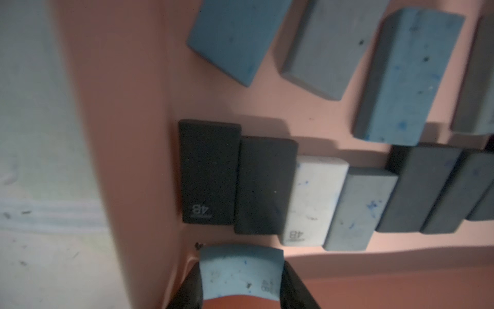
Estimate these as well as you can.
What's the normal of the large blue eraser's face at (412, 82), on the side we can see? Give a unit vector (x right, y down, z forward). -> (0.10, 0.27, -0.96)
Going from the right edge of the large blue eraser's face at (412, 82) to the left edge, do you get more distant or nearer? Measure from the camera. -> nearer
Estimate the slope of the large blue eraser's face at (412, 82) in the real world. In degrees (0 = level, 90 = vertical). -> 3°
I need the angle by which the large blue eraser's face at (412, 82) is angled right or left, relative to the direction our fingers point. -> right by 4°
